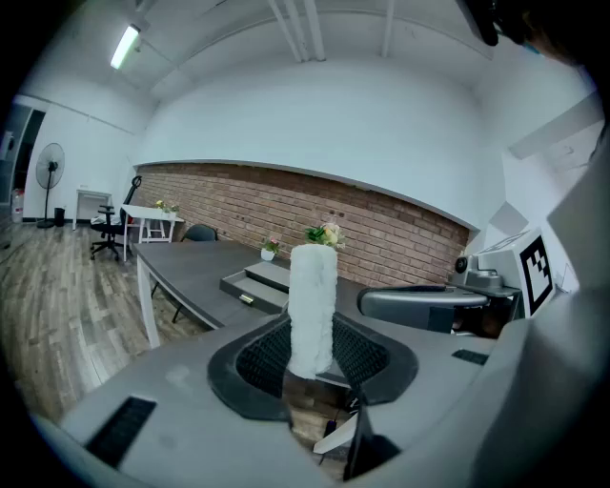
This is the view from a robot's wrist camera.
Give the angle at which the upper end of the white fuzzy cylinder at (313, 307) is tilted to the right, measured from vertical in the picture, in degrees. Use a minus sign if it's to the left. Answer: 1
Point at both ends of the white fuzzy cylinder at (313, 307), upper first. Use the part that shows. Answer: (313, 244) and (311, 378)
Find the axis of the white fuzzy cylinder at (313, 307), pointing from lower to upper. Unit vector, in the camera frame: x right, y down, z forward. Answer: (0.02, -0.99, 0.14)
